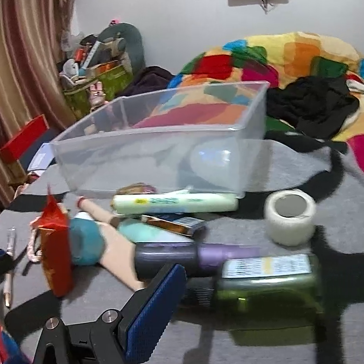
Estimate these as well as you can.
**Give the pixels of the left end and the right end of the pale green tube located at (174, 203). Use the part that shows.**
(111, 204) and (237, 202)

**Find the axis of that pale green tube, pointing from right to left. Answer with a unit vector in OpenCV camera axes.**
x=-1.00, y=0.00, z=-0.03

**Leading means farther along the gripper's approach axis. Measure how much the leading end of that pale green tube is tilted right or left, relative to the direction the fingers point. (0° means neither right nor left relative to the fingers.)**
64 degrees right

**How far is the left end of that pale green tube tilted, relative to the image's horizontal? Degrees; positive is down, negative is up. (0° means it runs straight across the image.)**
1

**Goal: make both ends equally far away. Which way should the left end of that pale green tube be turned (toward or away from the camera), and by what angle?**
0 degrees

